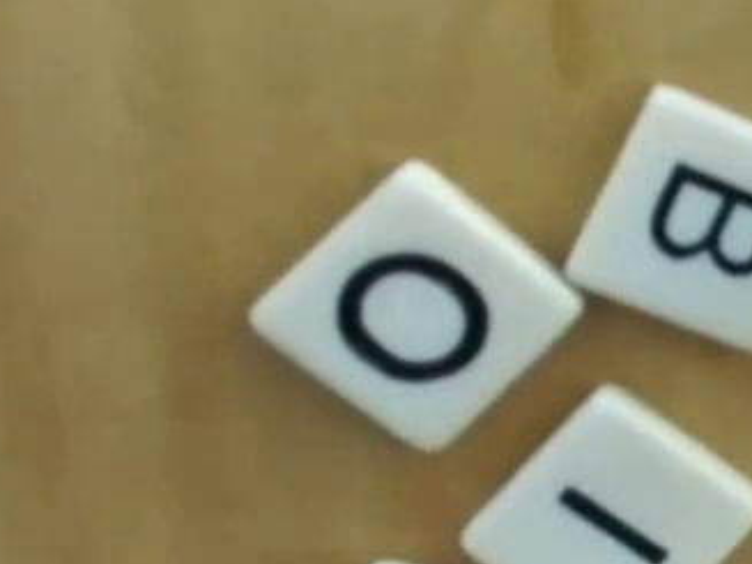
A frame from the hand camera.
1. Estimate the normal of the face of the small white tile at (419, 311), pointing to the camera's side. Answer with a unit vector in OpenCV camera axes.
x=-0.17, y=0.31, z=-0.93
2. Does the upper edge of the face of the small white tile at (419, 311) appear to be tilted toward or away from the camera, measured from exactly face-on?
Toward
